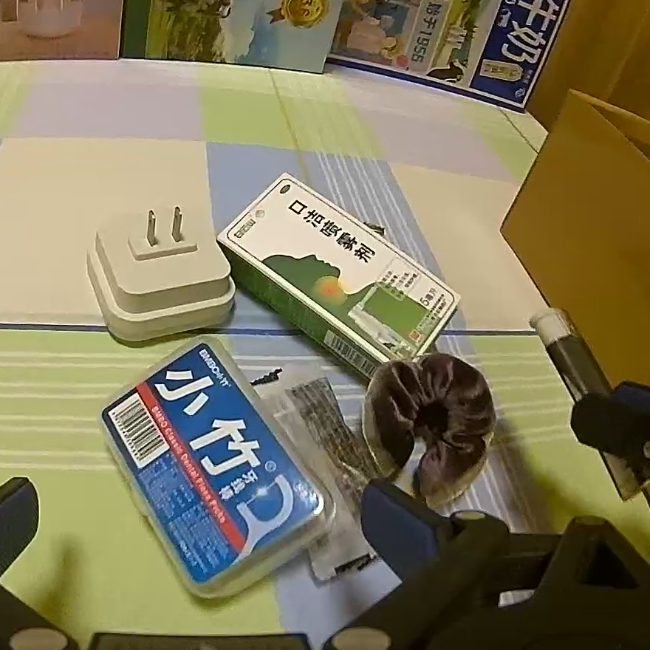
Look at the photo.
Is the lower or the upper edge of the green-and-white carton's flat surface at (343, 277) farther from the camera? Upper.
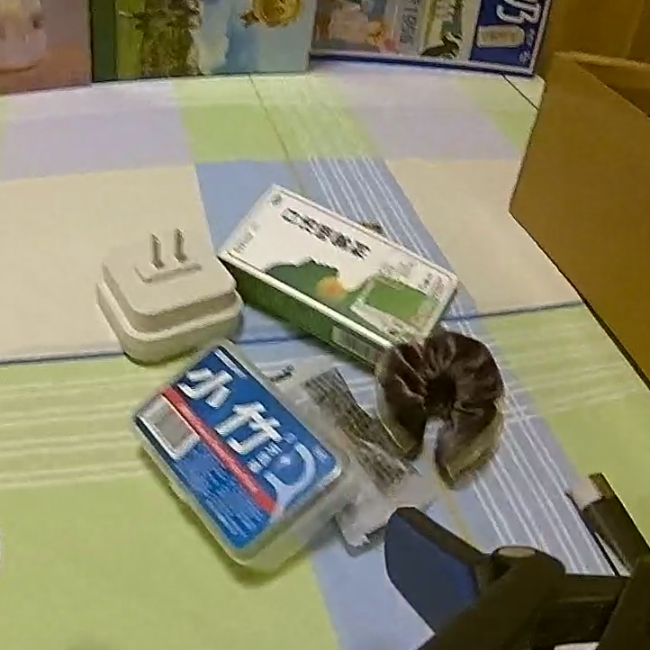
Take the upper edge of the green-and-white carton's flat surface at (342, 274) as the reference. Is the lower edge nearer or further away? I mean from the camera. Nearer.
